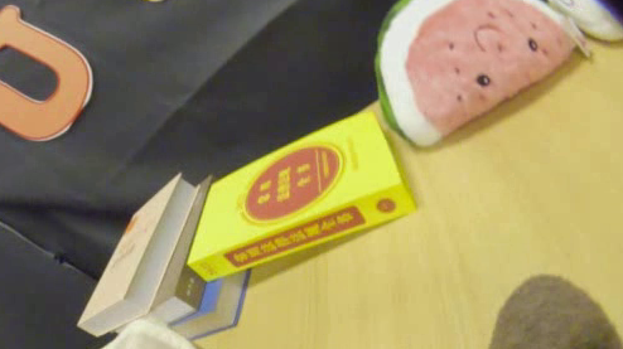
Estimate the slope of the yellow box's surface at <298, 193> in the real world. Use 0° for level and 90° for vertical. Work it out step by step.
Normal (right, down, forward): (-0.50, -0.70, -0.50)
Up: (-0.64, -0.64, -0.42)
Result: 10°.
